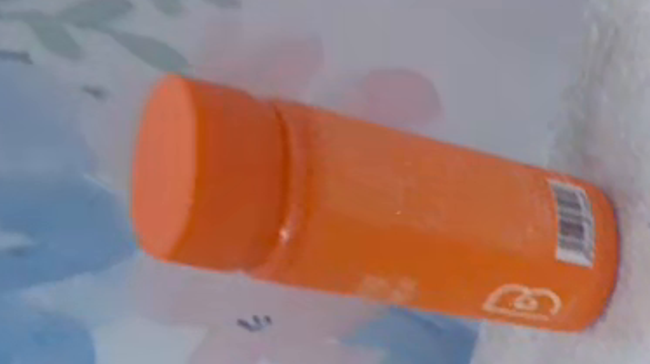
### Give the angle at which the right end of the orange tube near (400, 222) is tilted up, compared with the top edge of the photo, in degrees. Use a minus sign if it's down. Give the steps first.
Ends: right (616, 274); left (134, 159)
Result: -13

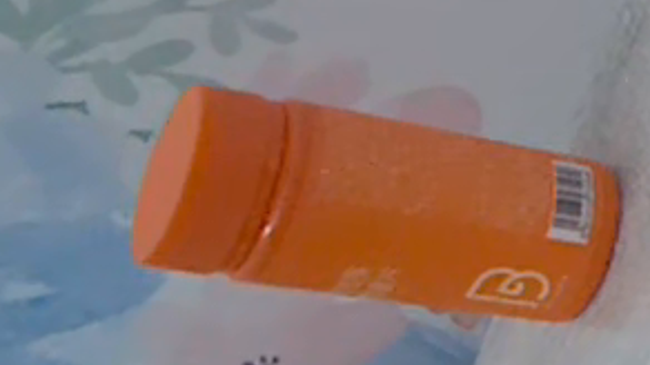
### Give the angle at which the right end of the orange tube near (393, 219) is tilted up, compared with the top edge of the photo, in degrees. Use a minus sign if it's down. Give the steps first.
Ends: right (607, 267); left (147, 164)
Result: -13

